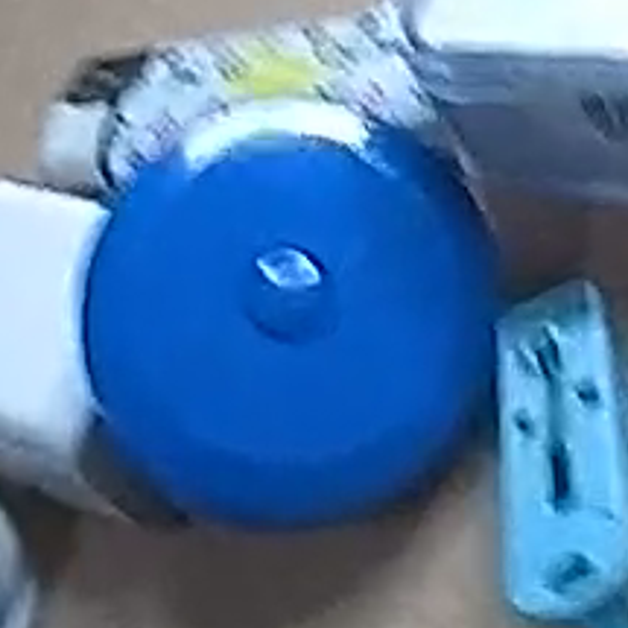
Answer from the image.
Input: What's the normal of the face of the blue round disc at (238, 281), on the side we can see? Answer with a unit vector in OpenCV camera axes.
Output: x=-0.04, y=-0.33, z=-0.94
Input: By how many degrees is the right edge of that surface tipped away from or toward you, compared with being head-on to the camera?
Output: 5° toward me.
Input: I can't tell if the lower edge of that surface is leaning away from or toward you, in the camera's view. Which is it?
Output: Toward me.
